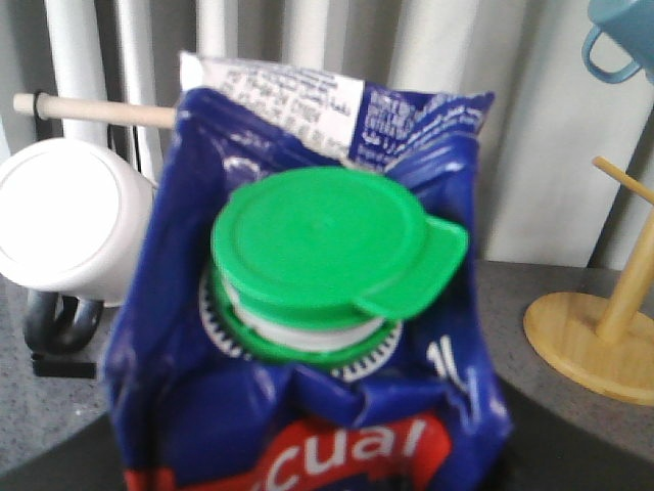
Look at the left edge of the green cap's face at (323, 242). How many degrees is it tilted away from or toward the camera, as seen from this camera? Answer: Away by 1 degree.
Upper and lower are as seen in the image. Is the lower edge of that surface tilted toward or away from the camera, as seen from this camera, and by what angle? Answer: Toward by 39 degrees.
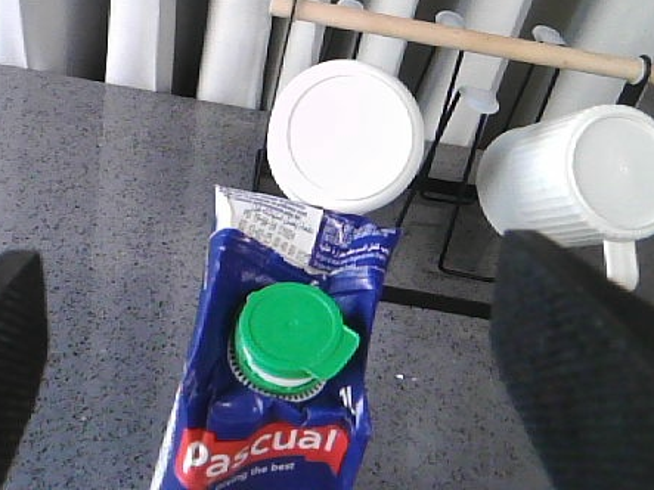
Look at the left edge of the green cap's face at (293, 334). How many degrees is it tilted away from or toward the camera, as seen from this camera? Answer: Toward by 5 degrees.
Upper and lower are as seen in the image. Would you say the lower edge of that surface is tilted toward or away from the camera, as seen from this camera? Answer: Toward.
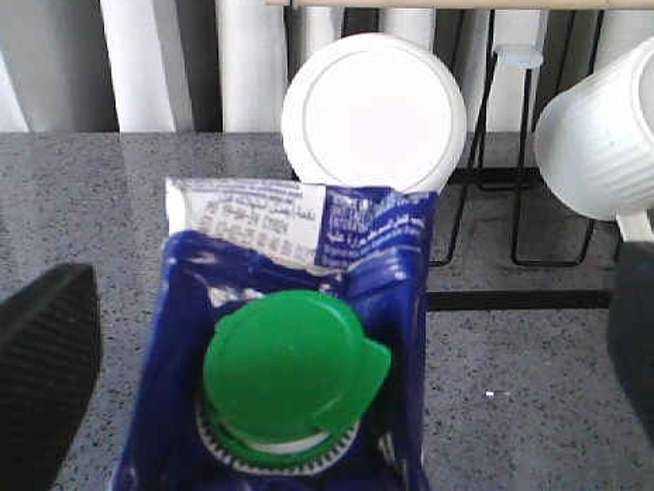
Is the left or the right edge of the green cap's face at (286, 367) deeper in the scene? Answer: Left.
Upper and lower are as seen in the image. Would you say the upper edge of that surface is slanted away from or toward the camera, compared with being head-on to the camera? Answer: Away.
